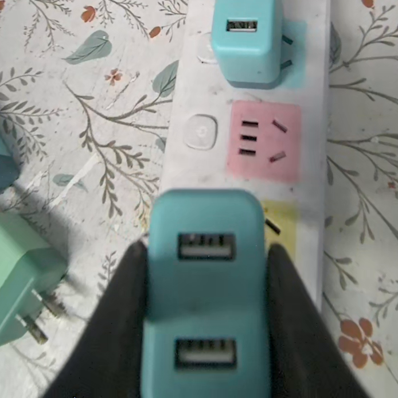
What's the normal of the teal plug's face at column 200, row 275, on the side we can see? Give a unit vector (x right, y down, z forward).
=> (-0.07, 0.02, -1.00)
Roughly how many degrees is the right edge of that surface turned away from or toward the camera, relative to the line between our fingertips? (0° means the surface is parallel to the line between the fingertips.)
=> 3 degrees toward
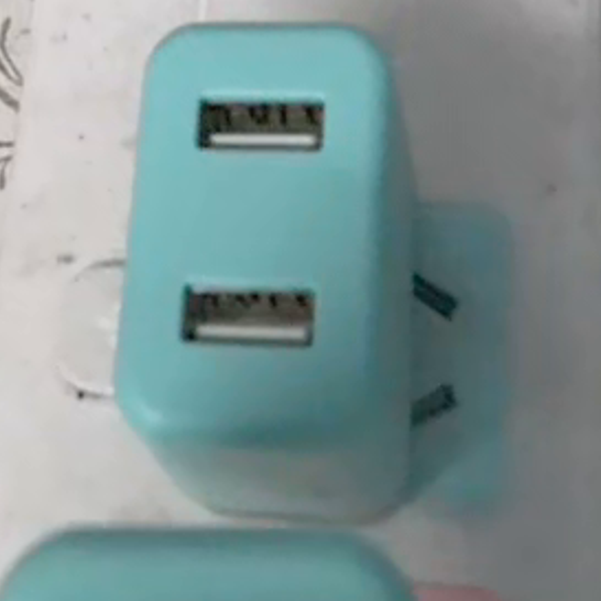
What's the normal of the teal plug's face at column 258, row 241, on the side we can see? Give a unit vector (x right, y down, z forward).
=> (-0.10, -0.23, -0.97)
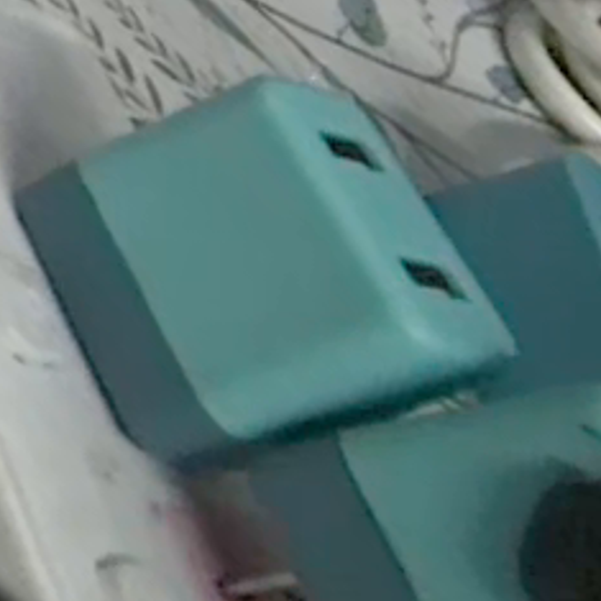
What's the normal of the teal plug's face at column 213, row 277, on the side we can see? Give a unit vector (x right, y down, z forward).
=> (-0.48, -0.01, -0.88)
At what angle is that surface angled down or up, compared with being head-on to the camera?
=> 1 degree up
